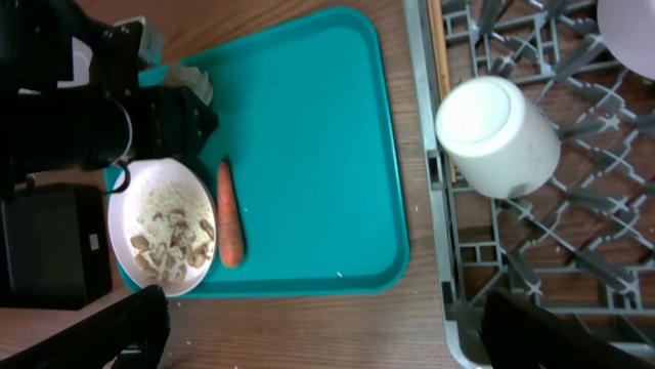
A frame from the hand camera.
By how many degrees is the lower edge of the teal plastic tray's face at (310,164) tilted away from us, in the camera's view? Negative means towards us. 0
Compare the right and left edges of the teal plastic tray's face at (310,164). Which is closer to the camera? right
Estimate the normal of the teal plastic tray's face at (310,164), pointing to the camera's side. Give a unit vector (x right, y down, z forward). (-0.33, 0.05, -0.94)
